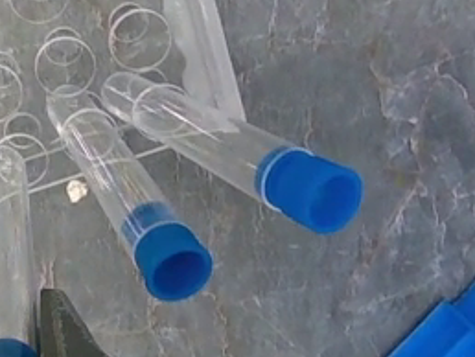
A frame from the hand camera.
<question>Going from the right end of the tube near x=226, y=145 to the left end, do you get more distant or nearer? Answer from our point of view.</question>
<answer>more distant</answer>
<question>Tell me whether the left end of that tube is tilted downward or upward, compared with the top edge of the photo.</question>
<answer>upward</answer>
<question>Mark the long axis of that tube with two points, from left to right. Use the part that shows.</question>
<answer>x=107, y=79 and x=353, y=217</answer>
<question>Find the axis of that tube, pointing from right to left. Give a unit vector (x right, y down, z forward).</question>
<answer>(-0.48, -0.31, 0.82)</answer>
